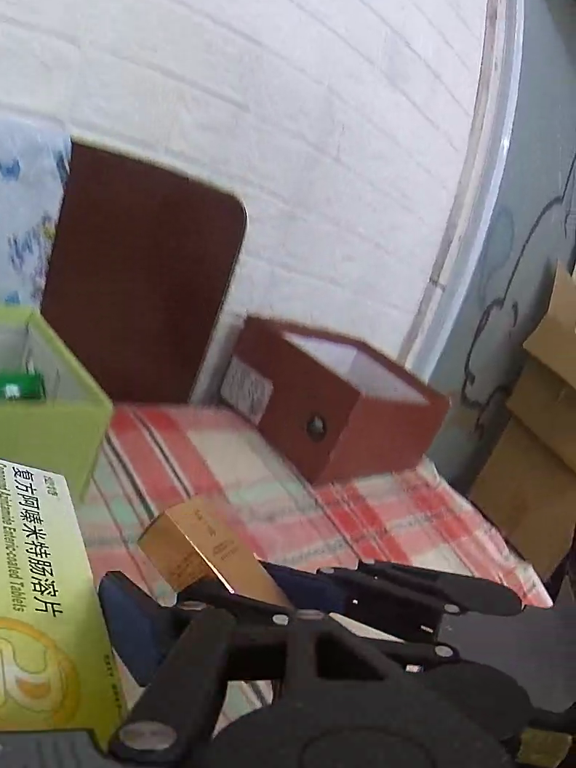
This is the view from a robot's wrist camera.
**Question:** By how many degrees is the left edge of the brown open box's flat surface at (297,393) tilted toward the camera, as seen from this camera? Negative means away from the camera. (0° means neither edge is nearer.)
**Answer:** -36

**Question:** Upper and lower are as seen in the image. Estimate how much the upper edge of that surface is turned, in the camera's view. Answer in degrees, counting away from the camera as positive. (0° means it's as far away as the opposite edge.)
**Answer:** 1

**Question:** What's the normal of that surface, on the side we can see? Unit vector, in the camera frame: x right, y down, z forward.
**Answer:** [-0.60, -0.02, -0.80]

